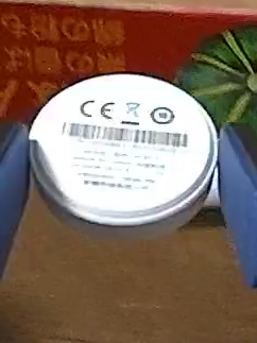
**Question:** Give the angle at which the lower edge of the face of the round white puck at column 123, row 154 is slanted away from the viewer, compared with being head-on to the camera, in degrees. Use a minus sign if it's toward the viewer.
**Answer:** -40

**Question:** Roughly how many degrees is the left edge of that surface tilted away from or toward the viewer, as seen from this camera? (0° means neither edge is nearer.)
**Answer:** 4 deg toward the viewer.

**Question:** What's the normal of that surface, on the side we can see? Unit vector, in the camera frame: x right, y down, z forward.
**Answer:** x=0.06, y=-0.62, z=-0.78

